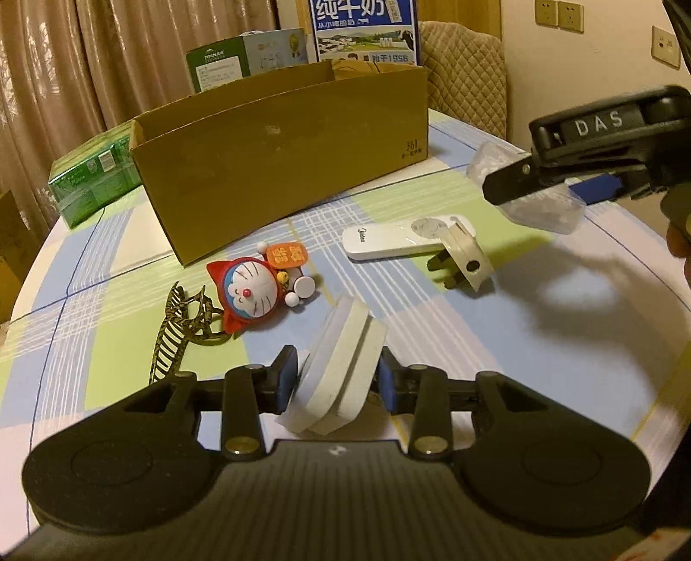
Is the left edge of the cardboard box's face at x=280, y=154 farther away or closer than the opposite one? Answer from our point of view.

closer

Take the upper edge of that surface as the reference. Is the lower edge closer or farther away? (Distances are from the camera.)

farther away

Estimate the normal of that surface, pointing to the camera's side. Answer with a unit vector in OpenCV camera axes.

[0.57, 0.55, -0.61]

